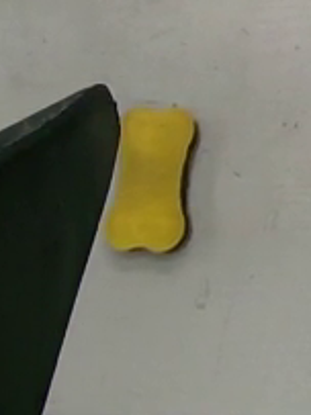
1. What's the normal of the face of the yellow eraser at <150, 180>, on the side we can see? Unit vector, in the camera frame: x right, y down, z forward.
(-0.28, -0.14, -0.95)
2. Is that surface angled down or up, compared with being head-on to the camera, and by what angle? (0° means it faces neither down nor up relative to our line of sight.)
10 degrees up
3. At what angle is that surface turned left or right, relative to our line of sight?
17 degrees left
